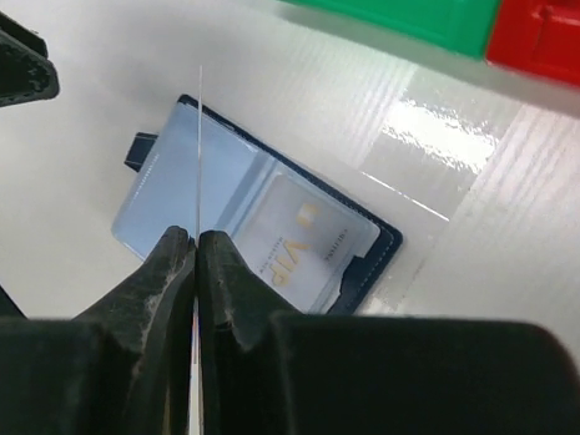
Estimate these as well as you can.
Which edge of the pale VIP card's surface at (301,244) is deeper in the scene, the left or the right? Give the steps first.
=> Normal (right, down, forward): [-0.33, -0.10, -0.94]
Result: The left edge.
